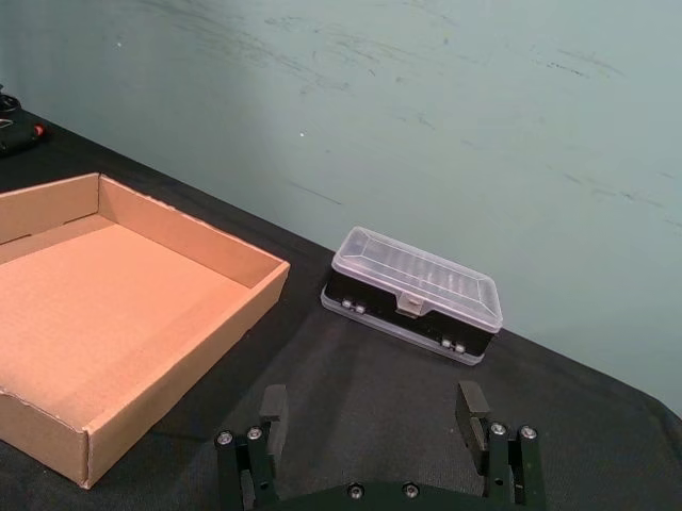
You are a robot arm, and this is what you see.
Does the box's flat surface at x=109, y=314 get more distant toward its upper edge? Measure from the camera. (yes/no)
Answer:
yes
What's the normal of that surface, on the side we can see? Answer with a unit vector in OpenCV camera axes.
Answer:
(0.31, -0.83, -0.46)
